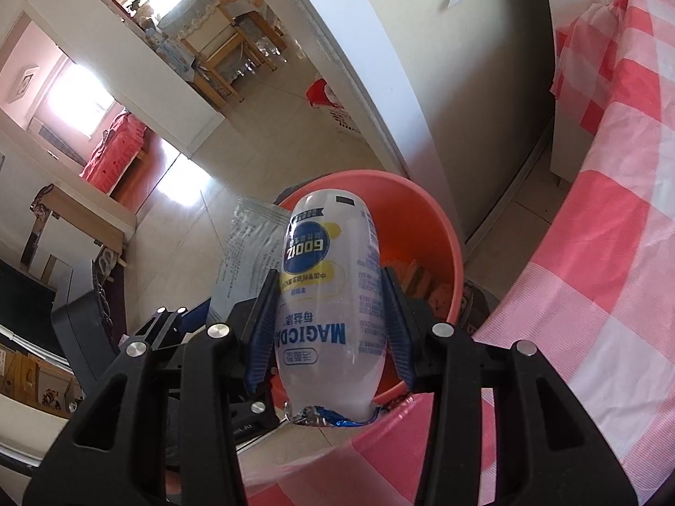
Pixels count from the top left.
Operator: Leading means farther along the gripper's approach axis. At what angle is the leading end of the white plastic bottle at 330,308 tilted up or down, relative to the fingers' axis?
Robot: 41° up
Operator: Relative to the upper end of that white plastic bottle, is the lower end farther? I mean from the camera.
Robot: no
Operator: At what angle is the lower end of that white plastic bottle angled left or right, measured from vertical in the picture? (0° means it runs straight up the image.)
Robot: 3° right
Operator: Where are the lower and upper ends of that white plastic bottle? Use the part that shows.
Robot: 337,424 and 324,189
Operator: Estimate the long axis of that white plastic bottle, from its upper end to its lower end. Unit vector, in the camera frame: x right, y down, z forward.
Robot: x=0.06, y=0.91, z=-0.42
